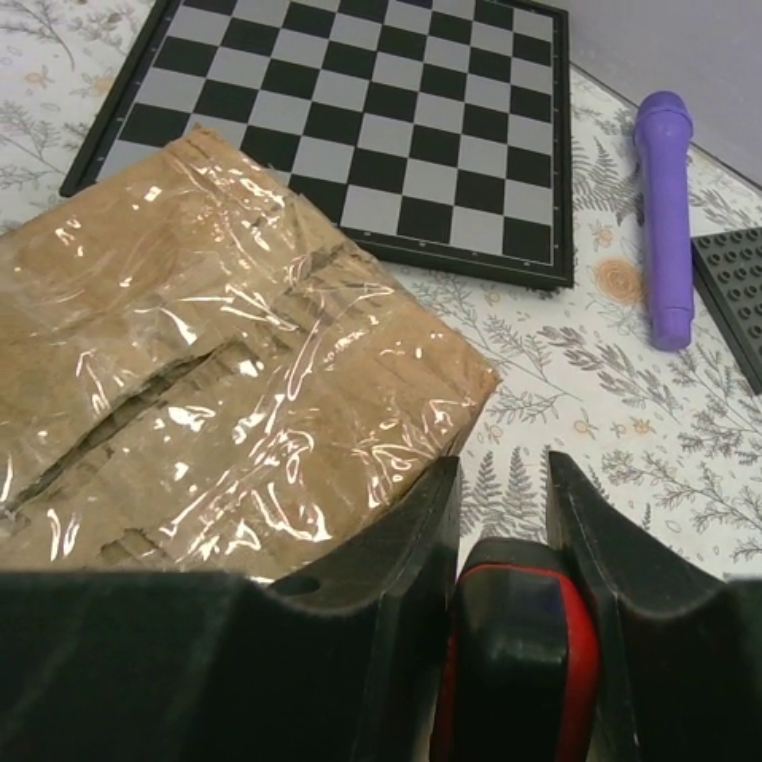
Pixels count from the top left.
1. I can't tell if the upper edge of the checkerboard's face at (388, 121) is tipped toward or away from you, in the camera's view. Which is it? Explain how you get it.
Normal (right, down, forward): (0.07, -0.46, -0.89)
Result: away
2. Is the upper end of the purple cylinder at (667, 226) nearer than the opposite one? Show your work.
Ends: upper (660, 91); lower (673, 350)
Axis, lower to upper (right, down, forward): (0.15, -0.90, 0.40)
Result: no
